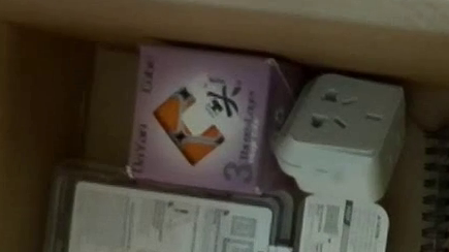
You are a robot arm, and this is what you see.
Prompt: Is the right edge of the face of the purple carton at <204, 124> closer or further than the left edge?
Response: Closer

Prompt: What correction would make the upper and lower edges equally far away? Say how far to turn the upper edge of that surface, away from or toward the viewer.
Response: Turn it toward the viewer by 6 deg

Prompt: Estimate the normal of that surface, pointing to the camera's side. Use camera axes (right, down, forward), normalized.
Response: (-0.39, -0.09, -0.92)

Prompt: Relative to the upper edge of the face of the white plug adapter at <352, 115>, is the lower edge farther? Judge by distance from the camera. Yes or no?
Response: No

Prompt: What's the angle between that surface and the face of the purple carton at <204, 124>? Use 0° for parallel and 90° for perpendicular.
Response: 37 deg

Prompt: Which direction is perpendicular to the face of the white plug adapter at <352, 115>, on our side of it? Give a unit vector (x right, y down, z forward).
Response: (-0.16, -0.66, -0.74)

